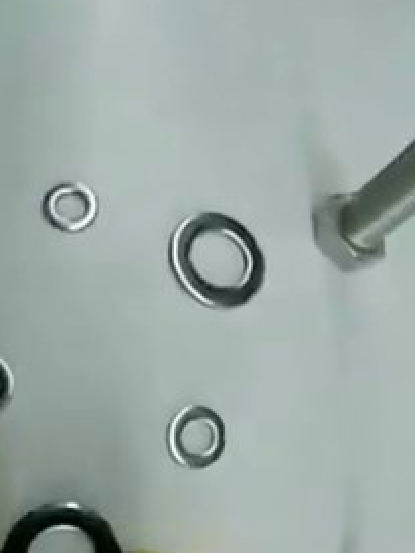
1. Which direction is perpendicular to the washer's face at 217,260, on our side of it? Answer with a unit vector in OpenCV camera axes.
(0.33, -0.37, -0.87)
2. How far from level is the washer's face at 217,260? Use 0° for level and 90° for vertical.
0 degrees.
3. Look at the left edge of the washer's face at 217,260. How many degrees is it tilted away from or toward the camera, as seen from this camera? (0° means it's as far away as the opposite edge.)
23 degrees toward the camera.
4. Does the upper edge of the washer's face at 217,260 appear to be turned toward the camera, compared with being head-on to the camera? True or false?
False.
